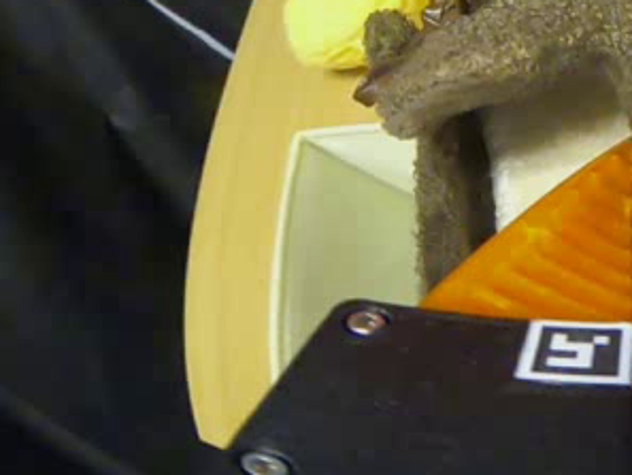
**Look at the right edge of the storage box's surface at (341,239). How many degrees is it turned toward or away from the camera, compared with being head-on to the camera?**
39° away

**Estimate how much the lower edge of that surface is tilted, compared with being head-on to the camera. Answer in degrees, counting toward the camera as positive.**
1

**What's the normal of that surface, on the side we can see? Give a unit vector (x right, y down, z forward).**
(0.60, 0.00, -0.80)

